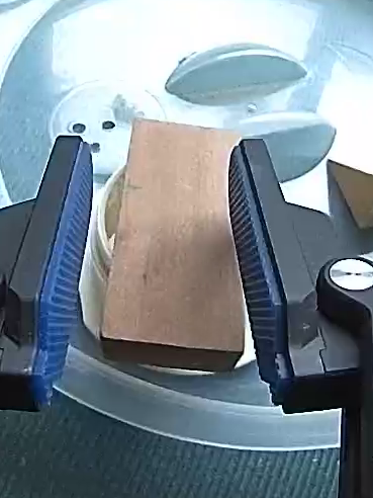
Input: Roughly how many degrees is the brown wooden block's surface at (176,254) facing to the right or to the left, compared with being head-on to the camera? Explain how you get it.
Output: Normal (right, down, forward): (0.09, -0.49, -0.87)
Result: To the right by 5°
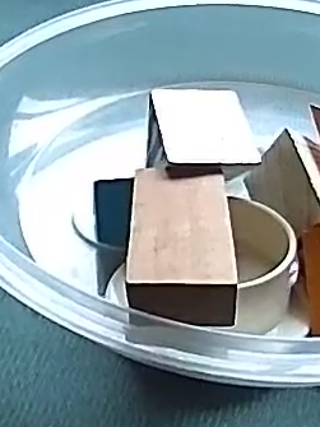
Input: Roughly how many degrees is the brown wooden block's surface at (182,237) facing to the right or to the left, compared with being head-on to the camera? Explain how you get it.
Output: Normal (right, down, forward): (-0.03, -0.85, -0.53)
Result: To the left by 1°
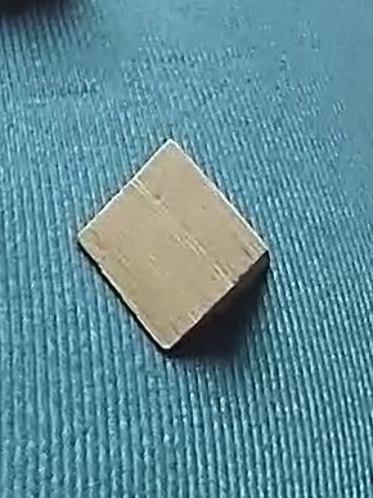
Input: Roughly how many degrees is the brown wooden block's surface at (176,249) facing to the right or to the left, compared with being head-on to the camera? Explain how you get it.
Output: Normal (right, down, forward): (-0.09, -0.11, -0.99)
Result: To the left by 6°
